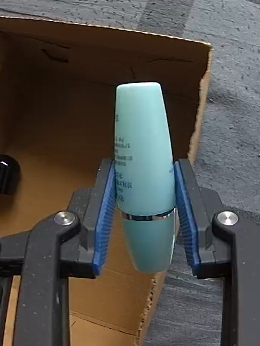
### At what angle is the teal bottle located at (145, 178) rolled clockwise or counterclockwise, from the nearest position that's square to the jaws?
5° counterclockwise

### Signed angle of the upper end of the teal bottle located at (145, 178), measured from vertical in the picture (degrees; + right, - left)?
-4

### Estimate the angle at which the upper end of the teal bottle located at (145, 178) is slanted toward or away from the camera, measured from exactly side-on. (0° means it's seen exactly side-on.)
14° toward

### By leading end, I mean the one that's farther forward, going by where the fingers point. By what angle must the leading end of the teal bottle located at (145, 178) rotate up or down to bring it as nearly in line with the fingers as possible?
Turn it 70° down

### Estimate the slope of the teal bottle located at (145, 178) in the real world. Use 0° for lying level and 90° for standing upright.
11°

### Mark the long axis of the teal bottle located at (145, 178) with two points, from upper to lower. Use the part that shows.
(138, 82) and (152, 274)

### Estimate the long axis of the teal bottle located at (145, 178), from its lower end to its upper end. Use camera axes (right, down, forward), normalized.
(-0.07, -0.98, -0.19)

